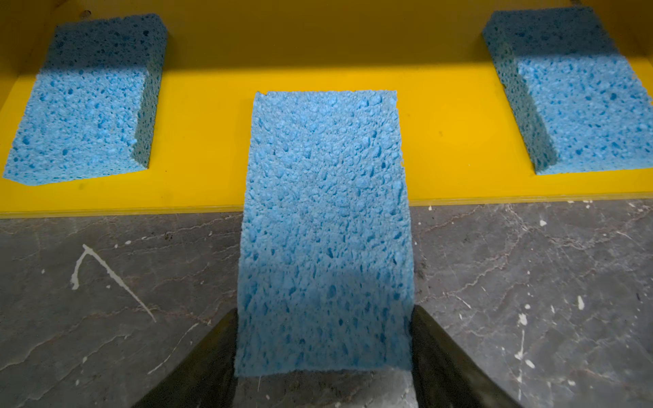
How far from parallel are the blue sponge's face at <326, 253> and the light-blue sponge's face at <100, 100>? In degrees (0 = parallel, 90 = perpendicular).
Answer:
1°
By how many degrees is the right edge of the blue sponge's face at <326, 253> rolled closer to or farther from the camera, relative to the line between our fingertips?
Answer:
0°
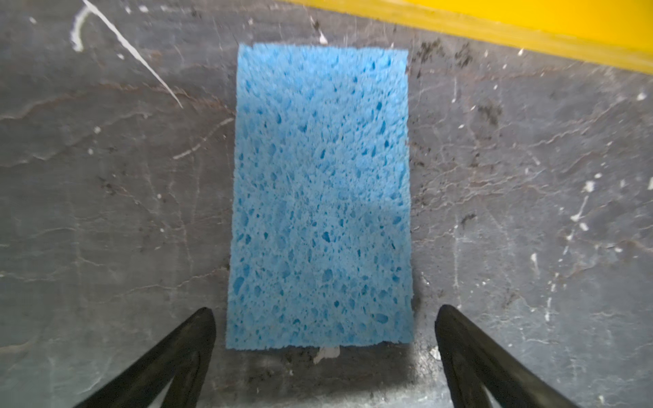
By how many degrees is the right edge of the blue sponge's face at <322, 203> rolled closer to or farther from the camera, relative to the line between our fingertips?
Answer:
3° farther from the camera
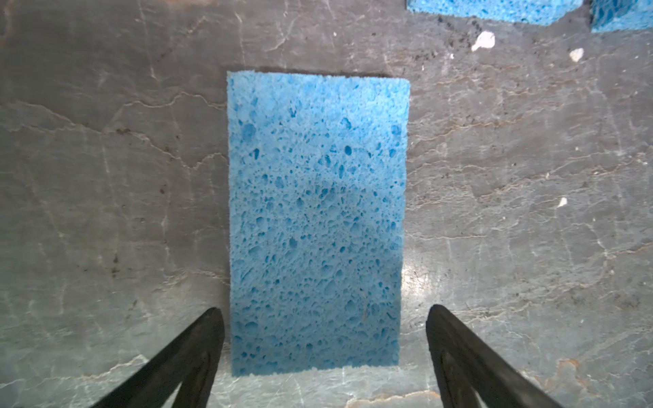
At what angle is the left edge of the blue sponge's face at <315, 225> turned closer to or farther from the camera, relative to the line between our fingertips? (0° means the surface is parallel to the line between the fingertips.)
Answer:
5° closer to the camera
